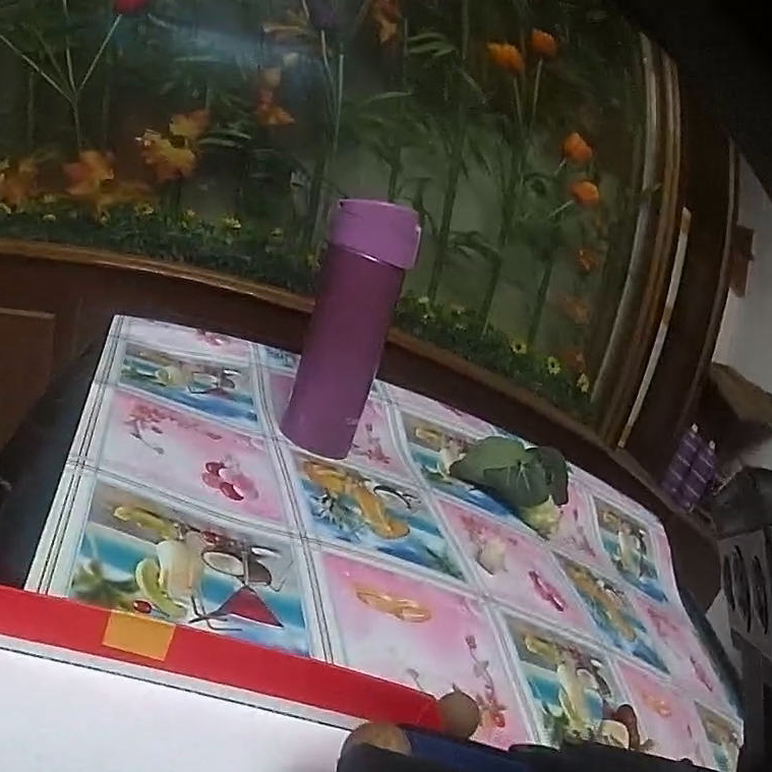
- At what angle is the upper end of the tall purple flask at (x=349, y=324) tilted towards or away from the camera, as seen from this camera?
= 10° towards the camera
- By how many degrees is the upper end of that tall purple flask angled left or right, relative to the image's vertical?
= 14° right
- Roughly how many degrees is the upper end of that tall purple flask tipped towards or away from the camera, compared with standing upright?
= 1° towards the camera
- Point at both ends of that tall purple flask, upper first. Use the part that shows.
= (x=376, y=196) and (x=312, y=452)
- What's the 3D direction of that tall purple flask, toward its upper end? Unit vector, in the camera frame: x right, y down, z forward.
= (0.35, -0.91, -0.23)
